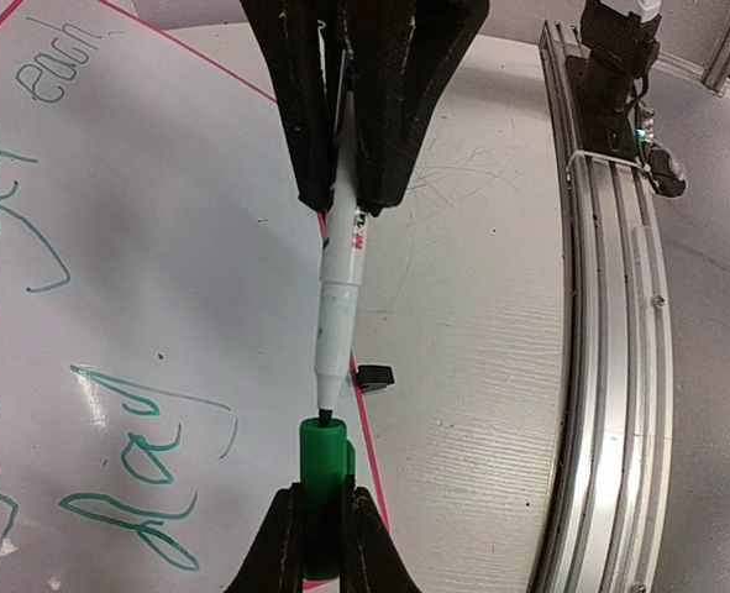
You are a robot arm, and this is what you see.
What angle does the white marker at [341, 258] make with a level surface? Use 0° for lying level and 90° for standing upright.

28°

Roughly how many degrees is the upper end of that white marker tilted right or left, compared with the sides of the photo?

right by 4°

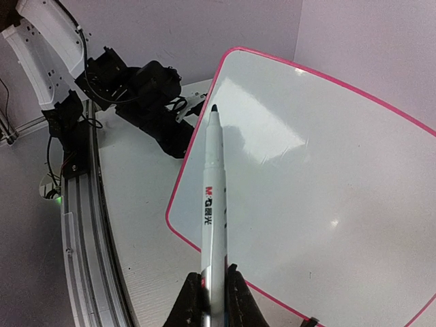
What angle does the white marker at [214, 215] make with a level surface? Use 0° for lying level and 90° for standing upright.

18°

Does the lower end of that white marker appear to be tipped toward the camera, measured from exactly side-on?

yes

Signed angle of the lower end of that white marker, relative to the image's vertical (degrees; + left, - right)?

1

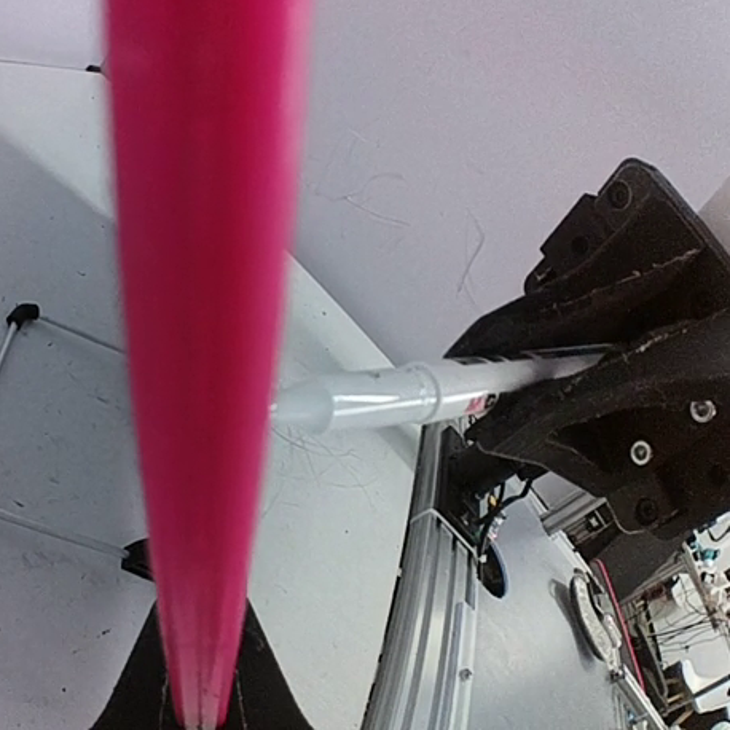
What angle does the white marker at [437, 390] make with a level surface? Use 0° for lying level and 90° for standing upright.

25°

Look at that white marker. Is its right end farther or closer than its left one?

farther

